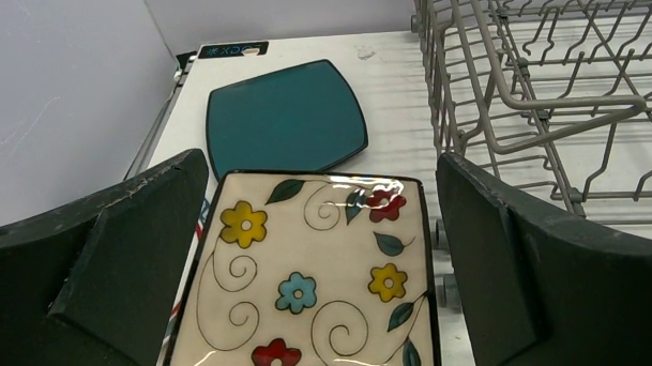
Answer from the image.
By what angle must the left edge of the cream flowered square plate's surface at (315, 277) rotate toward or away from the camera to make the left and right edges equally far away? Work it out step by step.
Normal (right, down, forward): x=-0.07, y=-0.54, z=-0.84
Result: Turn it toward the camera by 6 deg.

